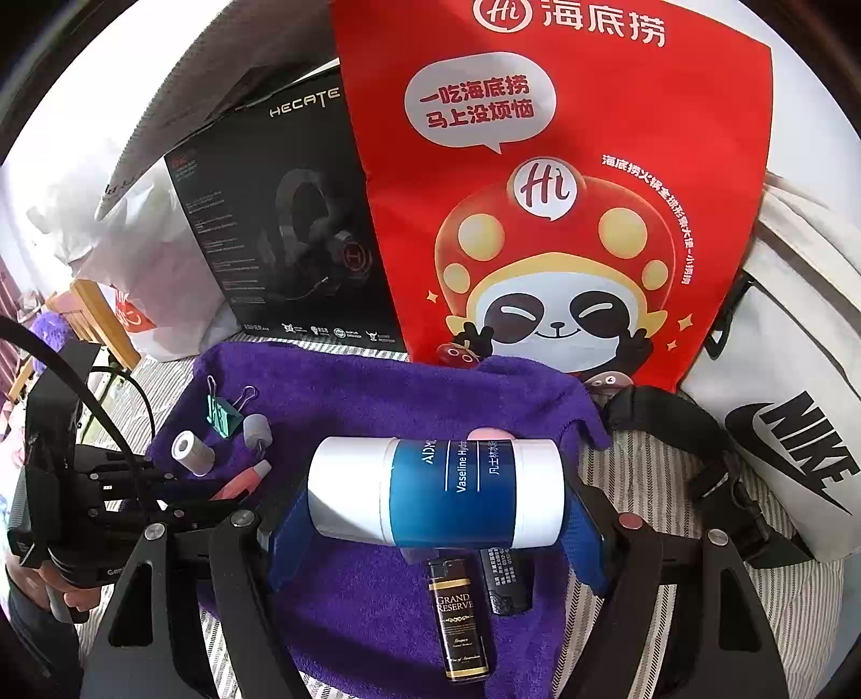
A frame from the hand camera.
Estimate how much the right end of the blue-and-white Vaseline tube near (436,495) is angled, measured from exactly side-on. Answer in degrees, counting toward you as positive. 3
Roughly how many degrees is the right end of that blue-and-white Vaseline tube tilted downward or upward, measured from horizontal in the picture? 0 deg
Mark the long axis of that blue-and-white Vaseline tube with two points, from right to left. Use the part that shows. (564,488) and (307,489)
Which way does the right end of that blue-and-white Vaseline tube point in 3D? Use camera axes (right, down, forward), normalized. (1.00, -0.02, -0.06)
